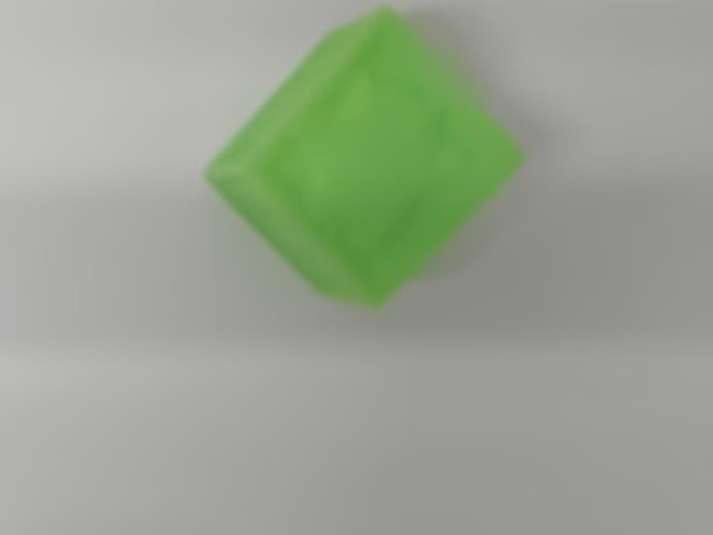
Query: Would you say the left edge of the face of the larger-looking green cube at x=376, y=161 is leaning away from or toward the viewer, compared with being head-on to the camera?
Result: Toward
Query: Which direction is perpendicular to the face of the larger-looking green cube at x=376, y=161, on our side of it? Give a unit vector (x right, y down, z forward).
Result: [0.28, 0.05, -0.96]
